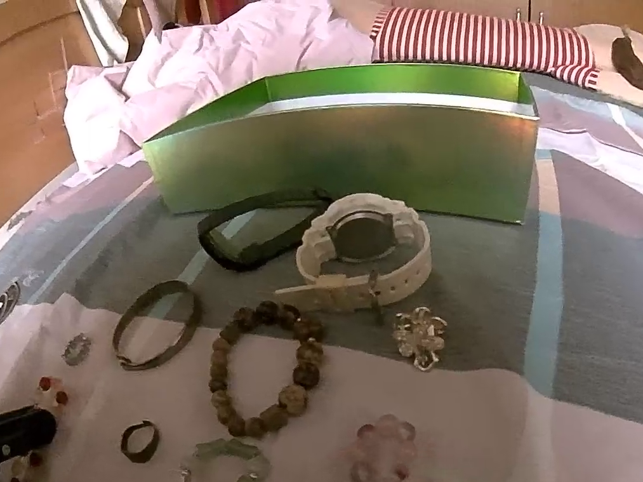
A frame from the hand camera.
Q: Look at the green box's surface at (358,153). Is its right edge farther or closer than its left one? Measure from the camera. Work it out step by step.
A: Normal (right, down, forward): [-0.34, 0.57, -0.75]
Result: closer
